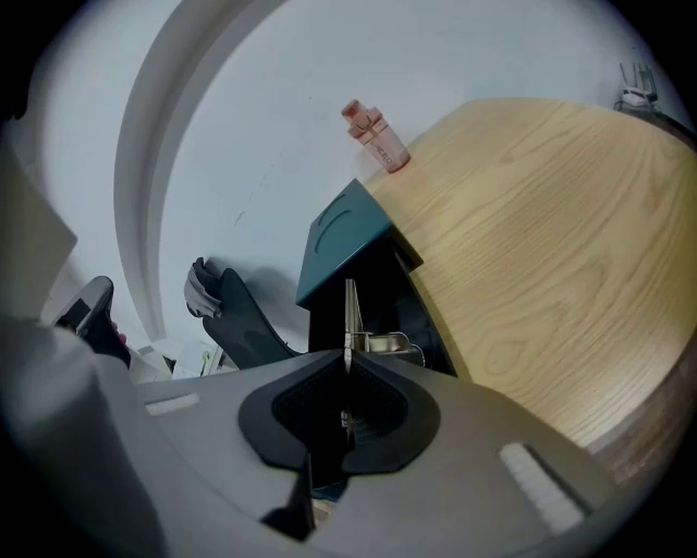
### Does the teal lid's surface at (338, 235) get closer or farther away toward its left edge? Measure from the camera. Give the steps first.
Normal (right, down, forward): x=-0.69, y=-0.48, z=-0.54
Result: Farther away.

